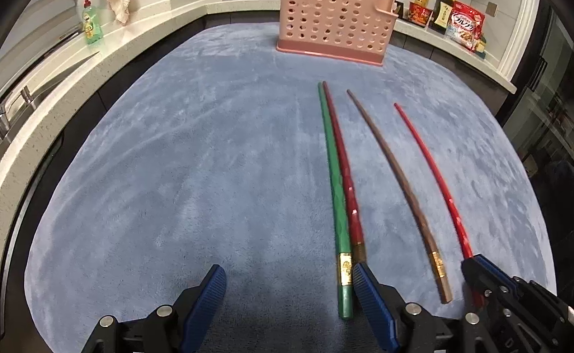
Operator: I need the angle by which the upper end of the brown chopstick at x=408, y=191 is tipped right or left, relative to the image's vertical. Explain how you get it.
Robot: Ends: upper x=347, y=89; lower x=447, y=302
Result: 25° left
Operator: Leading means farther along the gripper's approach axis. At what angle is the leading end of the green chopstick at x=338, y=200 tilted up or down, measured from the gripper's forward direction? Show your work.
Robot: Ends: upper x=319, y=82; lower x=346, y=319
Axis, lower to upper (right, down, forward): [0.03, -0.78, 0.62]
Fingers: [-0.01, -0.13, 0.99]
Result: 44° up
